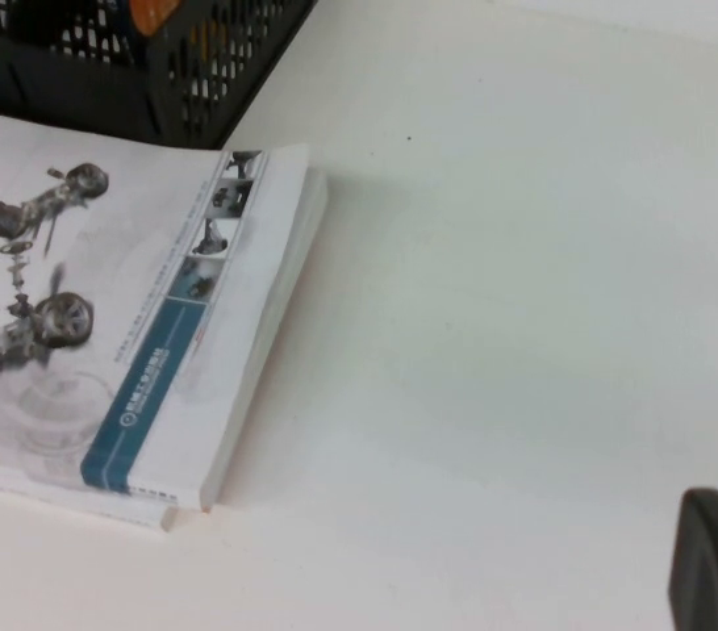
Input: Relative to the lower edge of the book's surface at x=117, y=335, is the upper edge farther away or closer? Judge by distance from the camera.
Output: farther away
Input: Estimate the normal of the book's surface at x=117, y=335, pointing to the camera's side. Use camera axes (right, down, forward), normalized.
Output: x=-0.06, y=-0.57, z=-0.82
